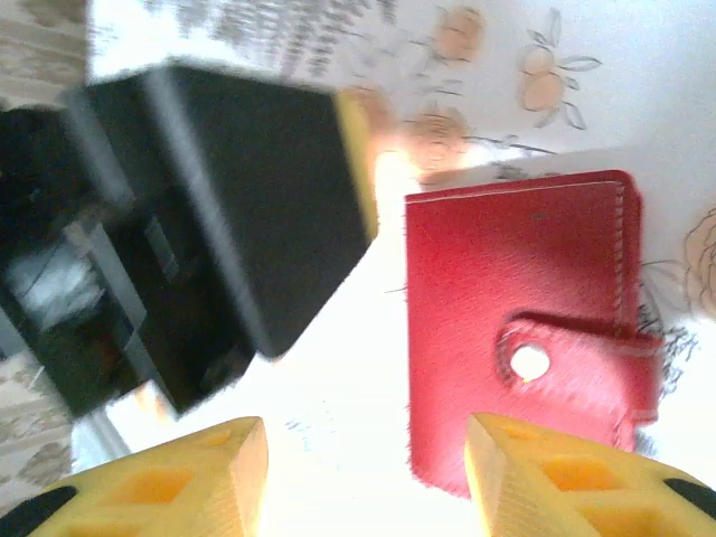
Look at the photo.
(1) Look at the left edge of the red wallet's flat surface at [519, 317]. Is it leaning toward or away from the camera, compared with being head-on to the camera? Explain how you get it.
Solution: Normal (right, down, forward): (-0.65, 0.06, -0.76)
Result: Away.
